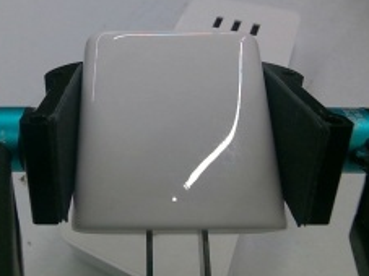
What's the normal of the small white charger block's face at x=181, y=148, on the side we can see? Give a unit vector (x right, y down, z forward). x=0.07, y=-0.19, z=-0.98
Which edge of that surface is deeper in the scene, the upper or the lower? The upper edge.
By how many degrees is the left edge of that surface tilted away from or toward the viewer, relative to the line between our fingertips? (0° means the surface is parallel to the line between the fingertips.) Away from the viewer by 3 degrees.
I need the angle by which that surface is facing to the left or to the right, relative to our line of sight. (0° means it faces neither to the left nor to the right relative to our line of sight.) To the right by 3 degrees.
